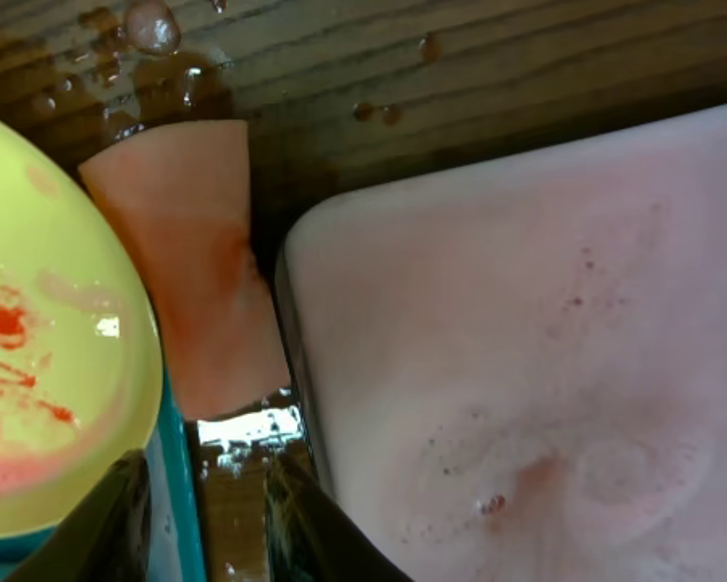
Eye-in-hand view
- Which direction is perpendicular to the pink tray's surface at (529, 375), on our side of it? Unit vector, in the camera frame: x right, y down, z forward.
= [0.23, 0.33, -0.92]
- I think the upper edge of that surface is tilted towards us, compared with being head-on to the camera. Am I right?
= Yes.
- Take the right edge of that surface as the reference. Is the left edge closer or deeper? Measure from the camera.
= Closer.
